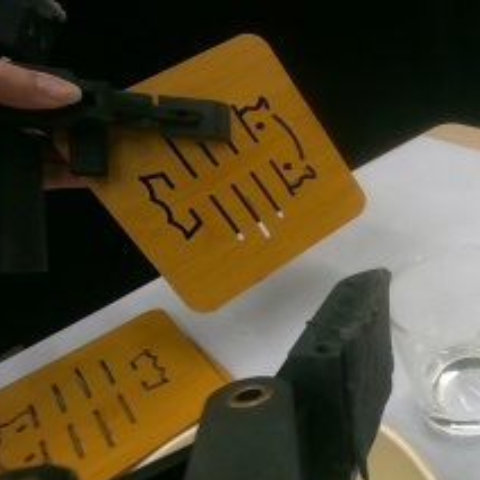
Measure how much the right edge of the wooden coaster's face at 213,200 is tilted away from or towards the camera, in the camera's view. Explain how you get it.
Normal (right, down, forward): [0.04, 0.01, -1.00]
Result: 0 degrees
